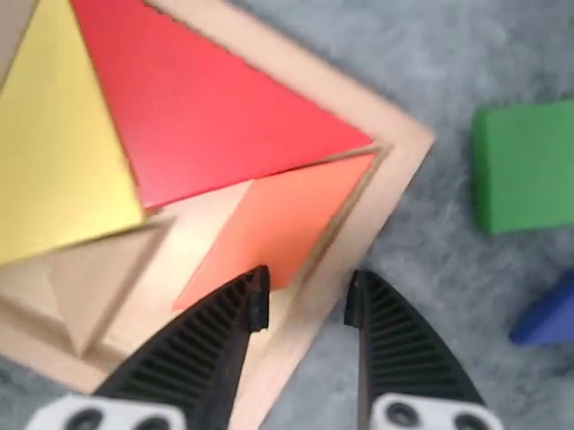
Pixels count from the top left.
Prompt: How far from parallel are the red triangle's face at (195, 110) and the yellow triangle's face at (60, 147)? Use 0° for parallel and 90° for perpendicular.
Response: 0 deg.

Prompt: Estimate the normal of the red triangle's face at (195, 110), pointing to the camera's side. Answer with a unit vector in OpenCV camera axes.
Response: x=0.00, y=0.19, z=-0.98

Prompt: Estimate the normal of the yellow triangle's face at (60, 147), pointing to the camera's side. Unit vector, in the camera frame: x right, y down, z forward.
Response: x=0.00, y=0.19, z=-0.98

